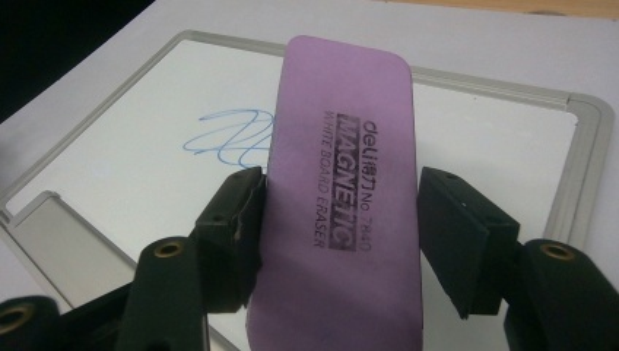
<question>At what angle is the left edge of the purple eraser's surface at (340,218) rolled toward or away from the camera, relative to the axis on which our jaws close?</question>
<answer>toward the camera by 4°</answer>
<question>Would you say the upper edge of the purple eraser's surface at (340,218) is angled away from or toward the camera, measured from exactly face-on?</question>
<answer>away from the camera</answer>
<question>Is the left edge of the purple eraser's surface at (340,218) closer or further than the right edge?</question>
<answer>closer</answer>
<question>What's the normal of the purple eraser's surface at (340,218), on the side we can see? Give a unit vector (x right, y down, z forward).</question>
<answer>(0.07, -0.33, -0.94)</answer>
